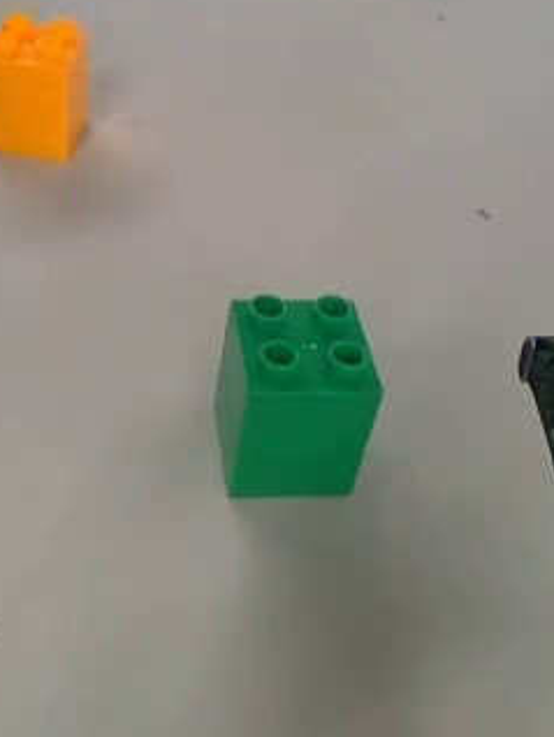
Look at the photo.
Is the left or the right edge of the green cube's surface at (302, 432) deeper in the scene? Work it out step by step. Normal (right, down, forward): x=0.13, y=0.69, z=-0.72
Result: Right.
